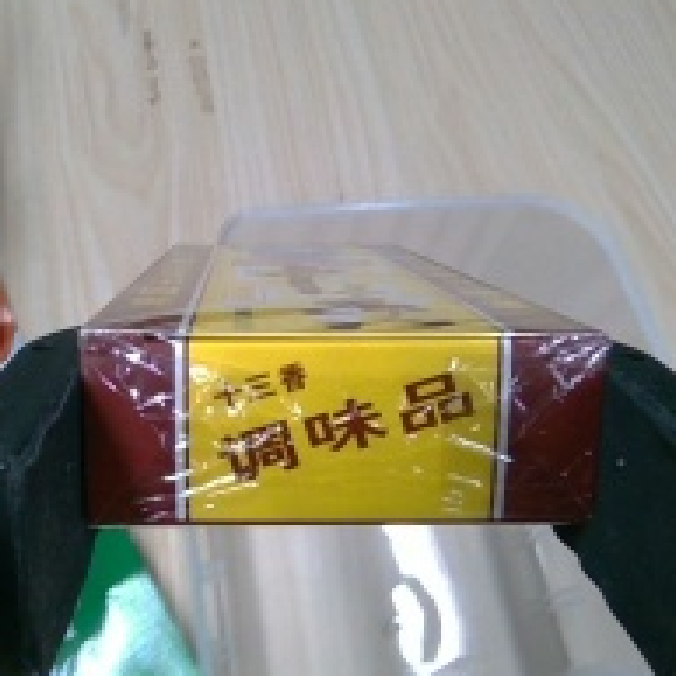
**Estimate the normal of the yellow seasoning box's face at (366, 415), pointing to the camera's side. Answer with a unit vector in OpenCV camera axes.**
[0.14, 0.20, -0.97]

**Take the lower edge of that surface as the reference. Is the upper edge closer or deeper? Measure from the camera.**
Closer

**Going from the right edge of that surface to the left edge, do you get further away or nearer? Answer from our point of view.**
Nearer

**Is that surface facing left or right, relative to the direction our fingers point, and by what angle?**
Right by 1°

